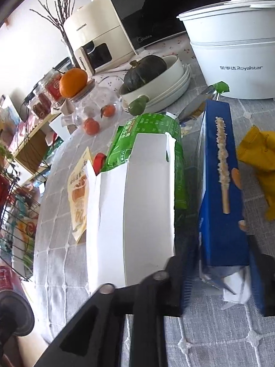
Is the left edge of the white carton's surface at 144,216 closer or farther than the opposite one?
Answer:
Farther
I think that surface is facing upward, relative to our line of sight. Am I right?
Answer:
Yep
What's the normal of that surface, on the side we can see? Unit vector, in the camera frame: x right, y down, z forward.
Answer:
[-0.20, -0.38, -0.90]
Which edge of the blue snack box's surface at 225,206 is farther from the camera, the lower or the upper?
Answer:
Upper
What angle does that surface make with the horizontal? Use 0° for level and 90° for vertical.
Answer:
25°
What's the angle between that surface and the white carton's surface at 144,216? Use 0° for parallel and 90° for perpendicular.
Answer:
8°
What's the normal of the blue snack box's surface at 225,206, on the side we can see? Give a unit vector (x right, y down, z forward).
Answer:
[-0.19, -0.51, -0.84]
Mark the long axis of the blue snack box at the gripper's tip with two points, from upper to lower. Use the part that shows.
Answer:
216,99 and 225,266
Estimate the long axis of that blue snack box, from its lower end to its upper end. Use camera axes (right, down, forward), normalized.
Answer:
[0.17, -0.86, 0.49]
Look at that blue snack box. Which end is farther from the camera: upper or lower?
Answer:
Upper
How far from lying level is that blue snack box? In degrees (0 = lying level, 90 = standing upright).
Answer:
1°
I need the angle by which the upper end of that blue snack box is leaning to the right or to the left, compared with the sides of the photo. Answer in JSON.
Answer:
{"direction": "left", "degrees": 3}
